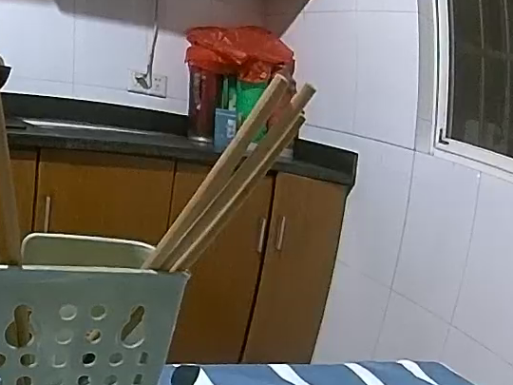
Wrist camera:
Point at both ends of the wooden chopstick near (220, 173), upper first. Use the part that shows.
(285, 76) and (149, 269)
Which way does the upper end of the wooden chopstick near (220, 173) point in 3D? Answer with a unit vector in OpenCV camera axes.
x=0.61, y=-0.74, z=-0.28
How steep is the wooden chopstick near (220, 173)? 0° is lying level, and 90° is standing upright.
59°
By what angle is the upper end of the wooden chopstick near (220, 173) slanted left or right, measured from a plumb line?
28° right
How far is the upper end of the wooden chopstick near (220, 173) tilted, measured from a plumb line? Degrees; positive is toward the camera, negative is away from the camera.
16
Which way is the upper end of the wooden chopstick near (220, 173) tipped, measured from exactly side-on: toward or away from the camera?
toward the camera
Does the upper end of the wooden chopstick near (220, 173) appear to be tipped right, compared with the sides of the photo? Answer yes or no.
yes
